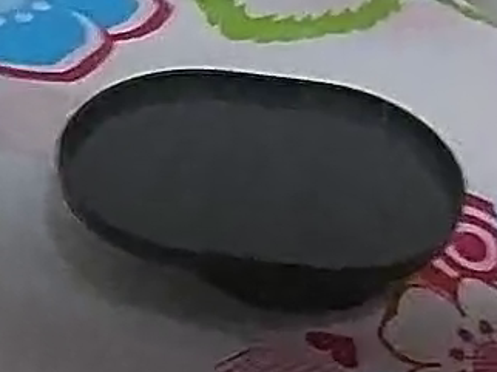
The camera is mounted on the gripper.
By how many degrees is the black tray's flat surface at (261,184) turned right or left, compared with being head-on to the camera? 7° right
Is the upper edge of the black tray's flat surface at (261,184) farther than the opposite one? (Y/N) Y
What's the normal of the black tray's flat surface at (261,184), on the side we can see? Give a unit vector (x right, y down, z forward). x=0.07, y=-0.74, z=-0.67
